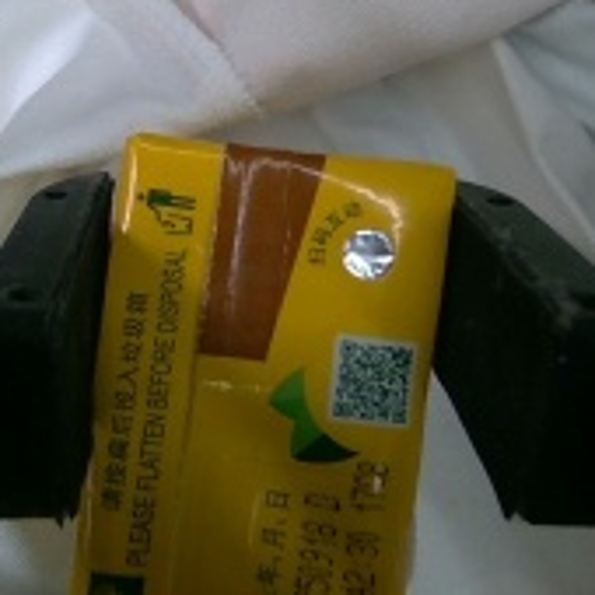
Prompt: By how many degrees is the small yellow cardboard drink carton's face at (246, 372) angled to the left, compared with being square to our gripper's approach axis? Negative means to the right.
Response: -1

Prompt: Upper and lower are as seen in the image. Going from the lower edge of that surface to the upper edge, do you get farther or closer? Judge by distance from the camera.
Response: Closer

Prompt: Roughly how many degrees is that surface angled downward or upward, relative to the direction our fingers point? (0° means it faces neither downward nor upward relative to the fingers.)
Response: 17° up

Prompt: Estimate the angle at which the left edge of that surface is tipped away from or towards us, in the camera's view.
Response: 5° towards

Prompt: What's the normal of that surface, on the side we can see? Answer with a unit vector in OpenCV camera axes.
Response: [0.15, 0.18, -0.97]

